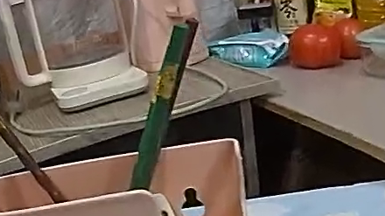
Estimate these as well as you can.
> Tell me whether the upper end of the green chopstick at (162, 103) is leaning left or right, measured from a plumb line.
Right
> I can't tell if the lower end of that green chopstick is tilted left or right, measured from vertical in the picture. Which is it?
Left
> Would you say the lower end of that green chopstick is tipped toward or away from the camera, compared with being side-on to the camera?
Away from the camera
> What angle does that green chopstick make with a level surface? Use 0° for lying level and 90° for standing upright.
64°
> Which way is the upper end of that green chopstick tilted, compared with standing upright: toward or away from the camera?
Toward the camera
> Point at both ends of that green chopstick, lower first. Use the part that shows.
(138, 191) and (188, 16)
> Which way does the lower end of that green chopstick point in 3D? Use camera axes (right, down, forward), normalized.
x=-0.27, y=0.87, z=0.40
